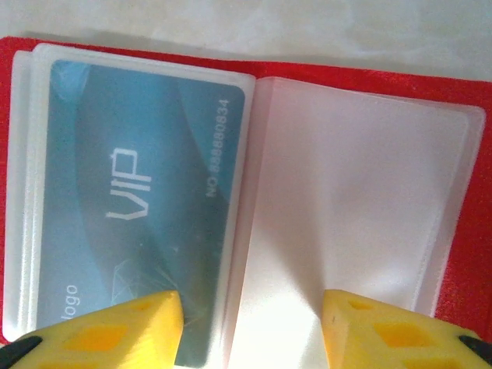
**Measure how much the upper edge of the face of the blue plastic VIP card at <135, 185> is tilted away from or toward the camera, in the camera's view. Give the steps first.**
Normal (right, down, forward): (-0.11, 0.09, -0.99)
Result: 6 deg toward

